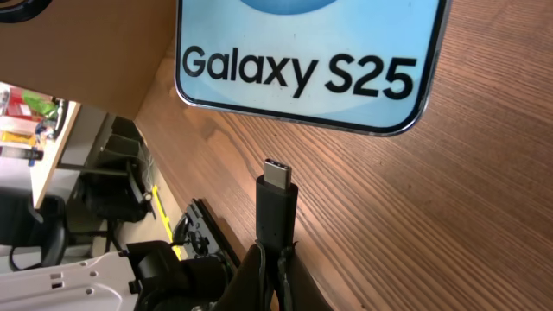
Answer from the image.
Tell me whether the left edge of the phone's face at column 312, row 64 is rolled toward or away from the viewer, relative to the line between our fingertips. away
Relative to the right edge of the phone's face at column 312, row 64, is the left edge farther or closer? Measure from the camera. farther
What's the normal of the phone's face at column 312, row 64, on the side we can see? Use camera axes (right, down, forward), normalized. (-0.41, 0.15, -0.90)
